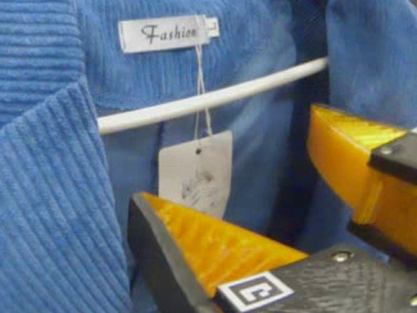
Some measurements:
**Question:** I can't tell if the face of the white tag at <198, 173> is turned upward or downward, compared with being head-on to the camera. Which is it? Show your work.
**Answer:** Normal (right, down, forward): x=0.65, y=0.33, z=-0.69
Result: down

